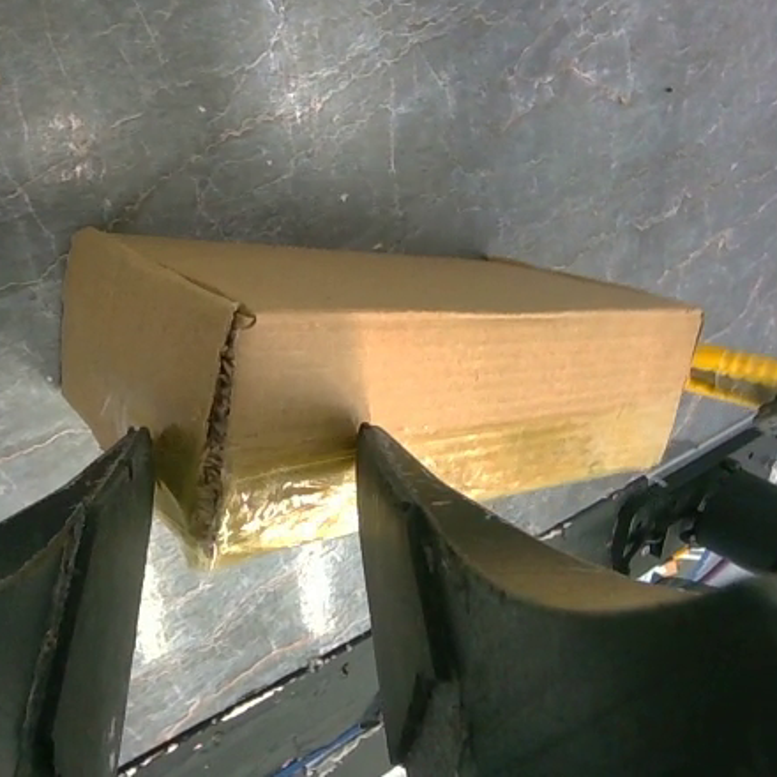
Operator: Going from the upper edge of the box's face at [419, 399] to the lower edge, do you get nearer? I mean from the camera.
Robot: Nope.
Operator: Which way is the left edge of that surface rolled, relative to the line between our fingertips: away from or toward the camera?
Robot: Toward.
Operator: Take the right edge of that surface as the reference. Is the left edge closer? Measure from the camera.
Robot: Yep.
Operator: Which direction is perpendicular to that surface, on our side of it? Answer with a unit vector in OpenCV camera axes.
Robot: (0.66, 0.27, -0.70)
